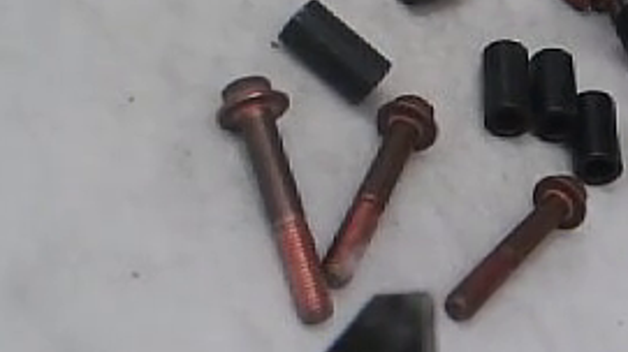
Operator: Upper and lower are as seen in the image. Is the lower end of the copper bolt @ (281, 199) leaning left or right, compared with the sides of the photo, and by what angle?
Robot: Right by 17 deg.
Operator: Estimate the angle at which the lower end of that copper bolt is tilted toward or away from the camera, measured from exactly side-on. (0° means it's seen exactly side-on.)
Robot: Toward by 25 deg.
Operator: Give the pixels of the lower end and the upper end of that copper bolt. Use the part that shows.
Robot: (318, 322) and (244, 78)
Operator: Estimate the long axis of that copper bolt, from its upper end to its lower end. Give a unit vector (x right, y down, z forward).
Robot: (0.28, 0.86, -0.43)
